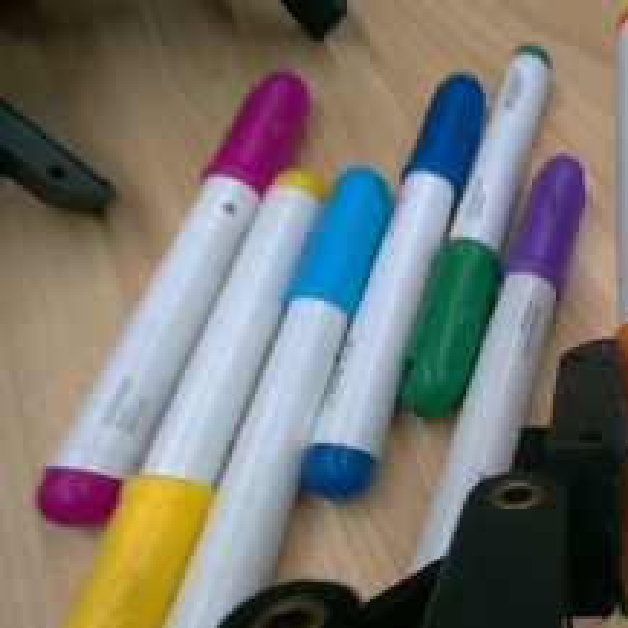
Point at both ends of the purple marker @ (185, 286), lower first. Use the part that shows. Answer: (65, 525) and (292, 74)
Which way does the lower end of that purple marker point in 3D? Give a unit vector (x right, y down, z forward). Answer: [-0.29, 0.85, -0.45]
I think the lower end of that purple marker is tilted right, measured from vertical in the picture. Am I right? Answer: no
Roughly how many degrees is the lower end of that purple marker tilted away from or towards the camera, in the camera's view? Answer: 28 deg towards
